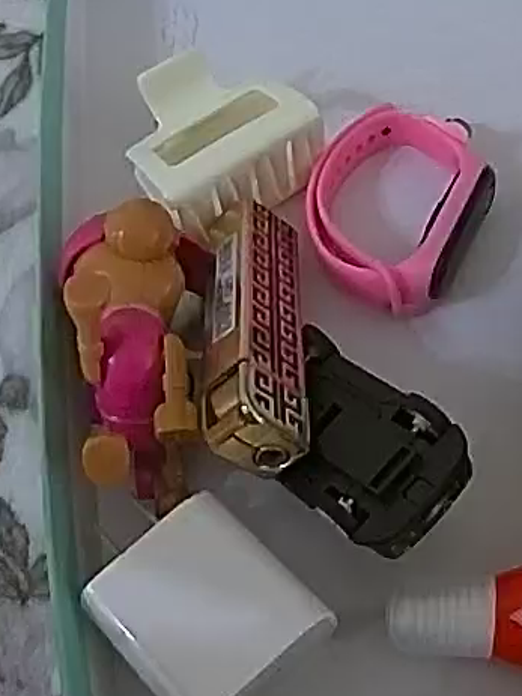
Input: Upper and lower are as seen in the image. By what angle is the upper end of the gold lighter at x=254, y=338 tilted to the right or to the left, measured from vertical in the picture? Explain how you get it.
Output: Ends: upper x=259, y=203; lower x=251, y=473
Result: 2° to the right.
